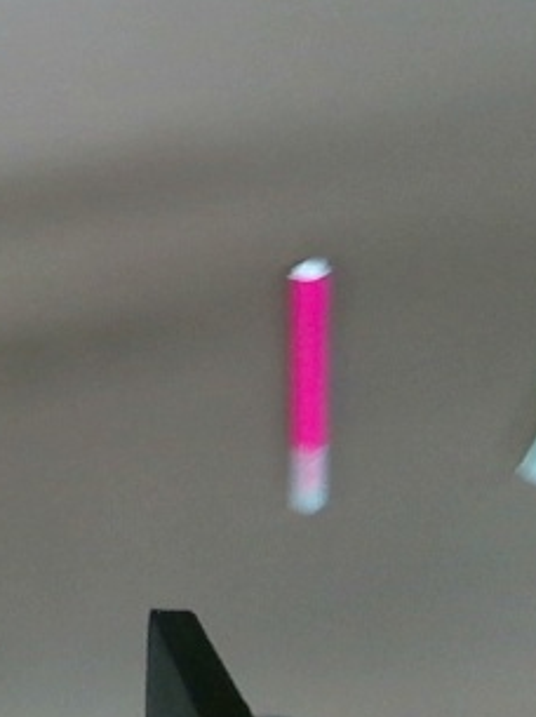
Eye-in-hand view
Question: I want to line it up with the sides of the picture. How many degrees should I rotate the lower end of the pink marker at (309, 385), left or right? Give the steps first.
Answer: Ends: lower (307, 514); upper (309, 259)
Result: 0°

